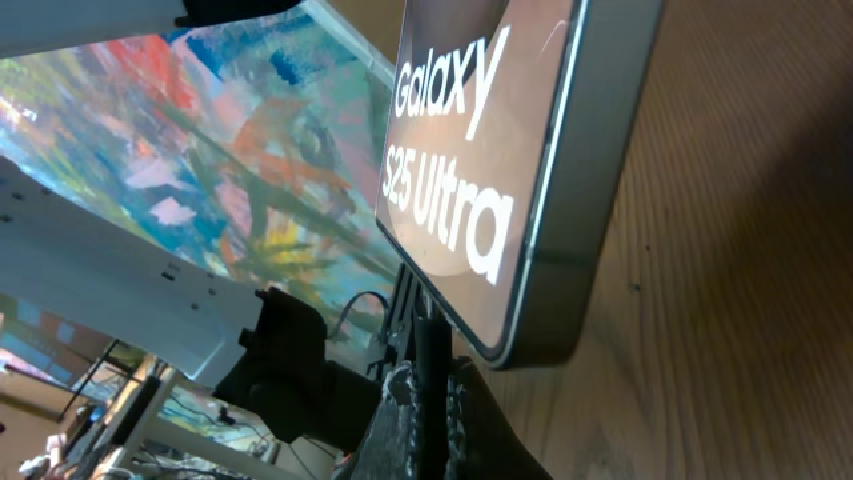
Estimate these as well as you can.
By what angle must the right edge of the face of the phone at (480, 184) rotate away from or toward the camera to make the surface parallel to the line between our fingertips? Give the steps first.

Normal (right, down, forward): x=-0.95, y=-0.10, z=-0.29
Line between the fingertips: x=1.00, y=0.01, z=0.00
Result: turn it 72 degrees away from the camera

